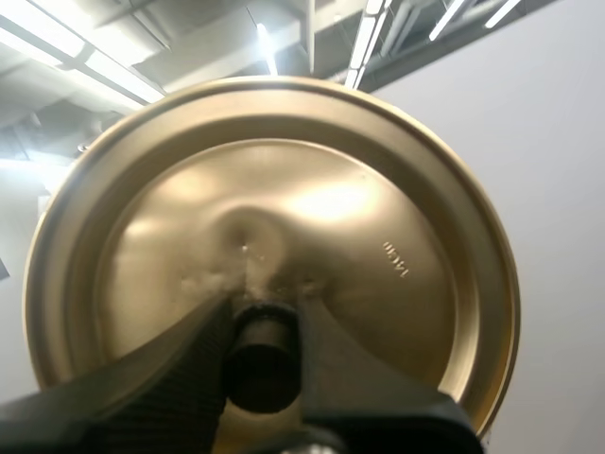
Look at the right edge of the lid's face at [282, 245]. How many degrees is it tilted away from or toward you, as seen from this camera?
Toward by 3°
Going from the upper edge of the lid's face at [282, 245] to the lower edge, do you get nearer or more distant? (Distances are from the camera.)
More distant
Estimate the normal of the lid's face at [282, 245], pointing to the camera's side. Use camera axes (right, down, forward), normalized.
[0.01, 0.13, -0.99]
